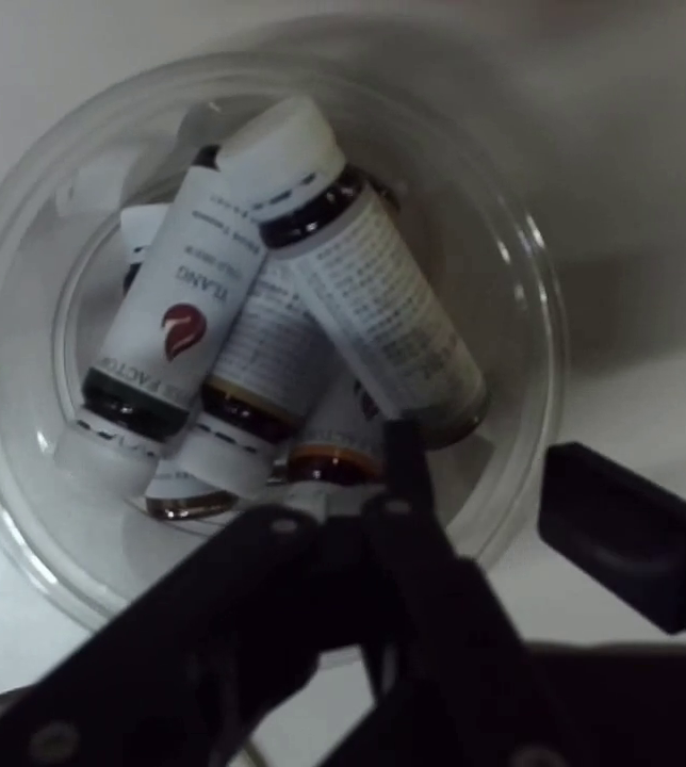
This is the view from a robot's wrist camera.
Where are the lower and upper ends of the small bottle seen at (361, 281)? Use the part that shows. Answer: (469, 432) and (247, 123)
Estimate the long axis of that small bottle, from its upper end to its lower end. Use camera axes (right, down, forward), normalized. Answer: x=0.58, y=0.75, z=0.33
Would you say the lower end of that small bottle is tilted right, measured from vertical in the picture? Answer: yes
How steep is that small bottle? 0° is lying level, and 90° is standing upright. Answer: 7°
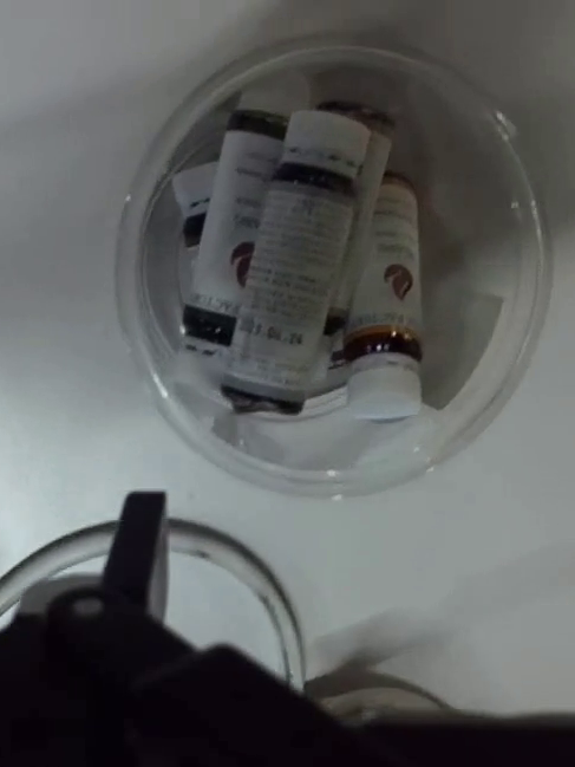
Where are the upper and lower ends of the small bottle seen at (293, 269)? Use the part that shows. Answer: (327, 111) and (262, 416)
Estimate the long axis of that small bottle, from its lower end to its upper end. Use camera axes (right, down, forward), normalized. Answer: x=0.21, y=-0.97, z=-0.09
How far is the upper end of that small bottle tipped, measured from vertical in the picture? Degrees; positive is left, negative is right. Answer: -12
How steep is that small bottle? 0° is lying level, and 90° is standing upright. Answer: 1°
